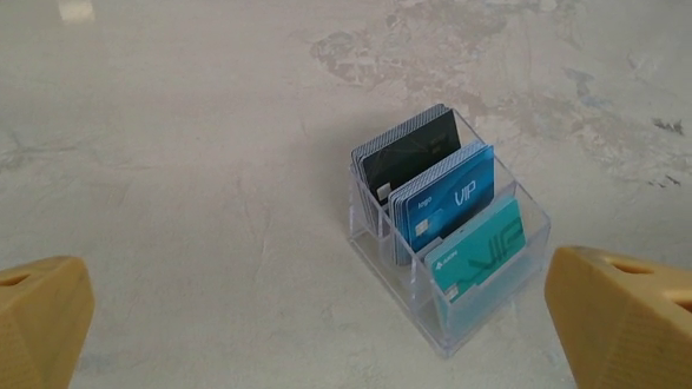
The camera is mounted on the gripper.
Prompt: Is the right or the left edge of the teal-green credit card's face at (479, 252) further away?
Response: The right edge

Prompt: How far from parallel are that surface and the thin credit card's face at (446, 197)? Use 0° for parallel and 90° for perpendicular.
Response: 13 degrees

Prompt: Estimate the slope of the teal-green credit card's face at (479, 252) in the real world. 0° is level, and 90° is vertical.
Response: 47 degrees

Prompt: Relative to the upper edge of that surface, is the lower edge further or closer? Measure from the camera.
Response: Further

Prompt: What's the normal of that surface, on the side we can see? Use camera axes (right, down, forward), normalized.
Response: [0.57, 0.16, -0.80]

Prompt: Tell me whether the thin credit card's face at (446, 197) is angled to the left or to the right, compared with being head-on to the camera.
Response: To the right

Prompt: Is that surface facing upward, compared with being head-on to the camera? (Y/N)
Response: N

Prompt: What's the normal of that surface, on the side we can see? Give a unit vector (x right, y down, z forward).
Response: [0.61, 0.36, -0.70]

